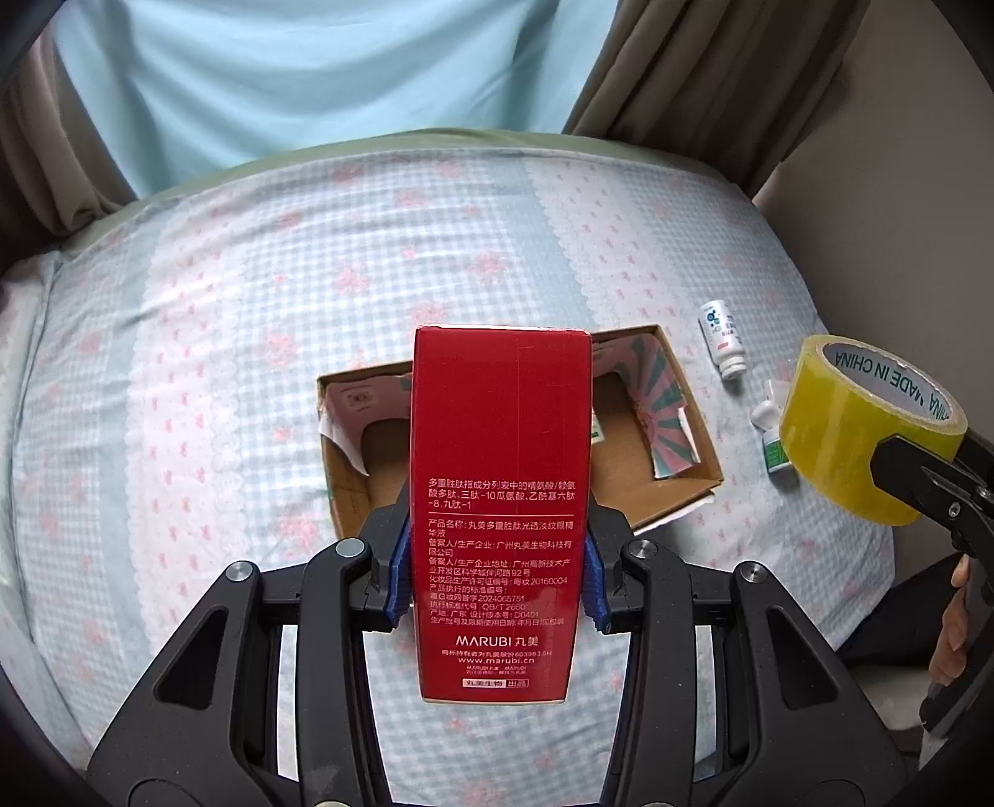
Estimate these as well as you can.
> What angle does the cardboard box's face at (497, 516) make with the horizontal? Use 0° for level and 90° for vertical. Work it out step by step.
Normal (right, down, forward): [0.04, -0.08, -1.00]
Up: [0.17, -0.34, -0.93]
Result: 17 deg
